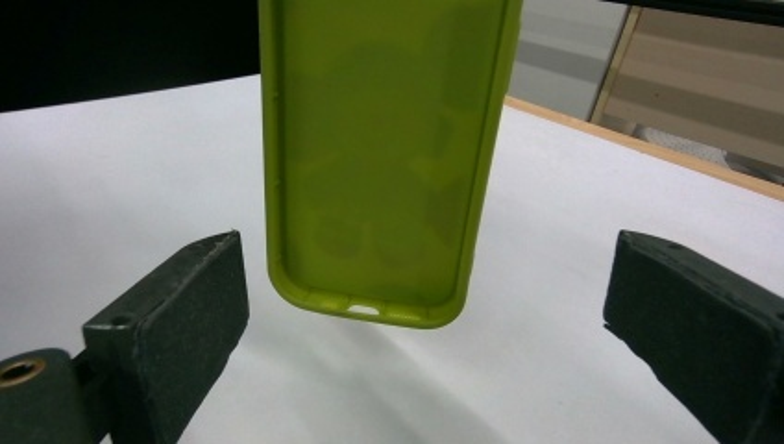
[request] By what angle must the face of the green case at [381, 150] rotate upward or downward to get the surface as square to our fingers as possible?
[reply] Turn it upward by 4 degrees
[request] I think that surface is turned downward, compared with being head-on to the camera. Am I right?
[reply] Yep
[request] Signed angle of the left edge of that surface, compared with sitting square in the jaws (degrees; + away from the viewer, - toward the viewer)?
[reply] 9
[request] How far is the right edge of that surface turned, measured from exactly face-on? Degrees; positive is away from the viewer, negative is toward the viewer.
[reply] -10
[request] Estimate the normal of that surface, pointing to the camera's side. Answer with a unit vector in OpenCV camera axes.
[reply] x=-0.15, y=0.37, z=-0.91
